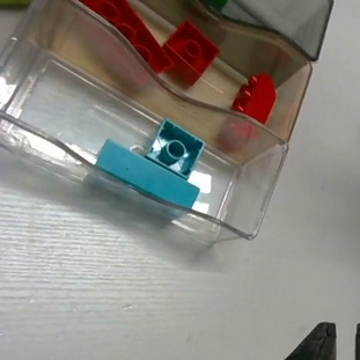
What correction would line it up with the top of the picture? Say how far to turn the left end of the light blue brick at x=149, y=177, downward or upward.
turn it 26 degrees down

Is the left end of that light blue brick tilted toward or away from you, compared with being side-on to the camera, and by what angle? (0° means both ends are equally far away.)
8 degrees toward

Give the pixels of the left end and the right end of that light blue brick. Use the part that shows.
x=98, y=152 and x=195, y=199

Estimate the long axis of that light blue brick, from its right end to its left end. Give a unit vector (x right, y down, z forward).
x=-0.88, y=-0.43, z=-0.19

